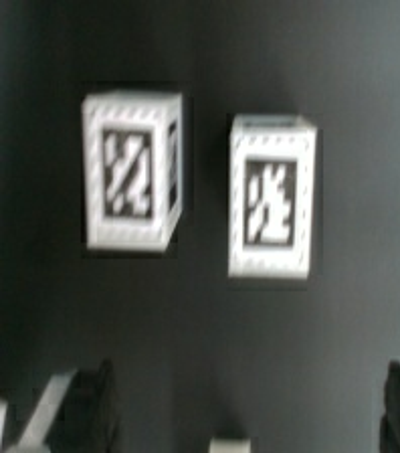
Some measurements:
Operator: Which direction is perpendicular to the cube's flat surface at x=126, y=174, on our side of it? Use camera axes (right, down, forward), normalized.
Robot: (-0.12, 0.23, -0.97)
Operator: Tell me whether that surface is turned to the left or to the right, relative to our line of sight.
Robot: Left.
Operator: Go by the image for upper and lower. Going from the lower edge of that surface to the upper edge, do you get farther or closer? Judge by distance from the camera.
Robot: Closer.
